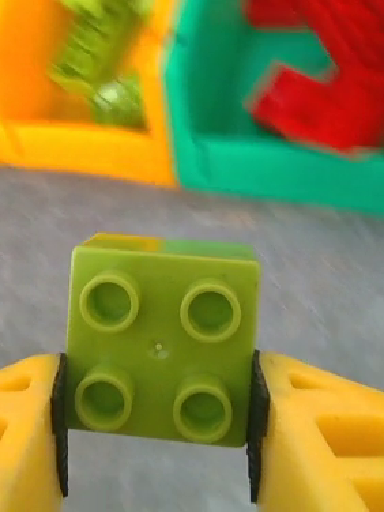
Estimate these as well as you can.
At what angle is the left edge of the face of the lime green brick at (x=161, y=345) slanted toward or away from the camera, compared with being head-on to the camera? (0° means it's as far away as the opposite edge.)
8 degrees away

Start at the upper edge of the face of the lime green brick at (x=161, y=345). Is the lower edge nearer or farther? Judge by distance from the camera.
Farther

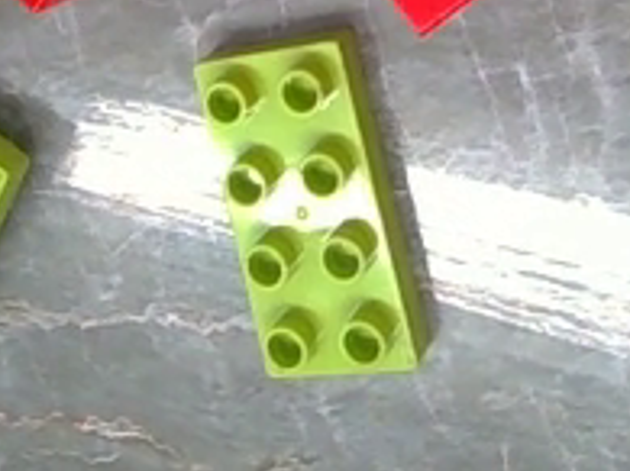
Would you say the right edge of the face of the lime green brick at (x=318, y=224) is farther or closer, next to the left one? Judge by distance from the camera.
Closer

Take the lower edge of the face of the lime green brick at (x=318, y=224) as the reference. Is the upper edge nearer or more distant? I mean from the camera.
Nearer

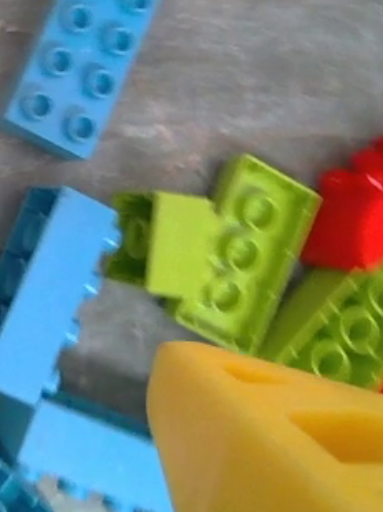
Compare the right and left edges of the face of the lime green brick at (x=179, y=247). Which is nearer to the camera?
Left

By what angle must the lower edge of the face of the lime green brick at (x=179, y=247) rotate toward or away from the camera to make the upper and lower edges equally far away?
Turn it 5 degrees toward the camera

